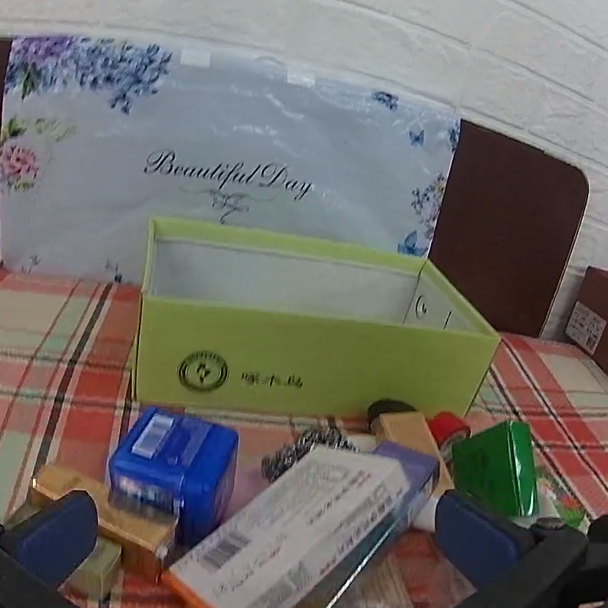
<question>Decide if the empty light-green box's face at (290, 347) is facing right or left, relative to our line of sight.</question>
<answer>right</answer>
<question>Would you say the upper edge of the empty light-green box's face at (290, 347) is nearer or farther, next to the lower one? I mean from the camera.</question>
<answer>nearer</answer>
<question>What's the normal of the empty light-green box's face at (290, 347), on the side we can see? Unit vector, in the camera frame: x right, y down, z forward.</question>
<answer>(0.20, 0.46, -0.86)</answer>
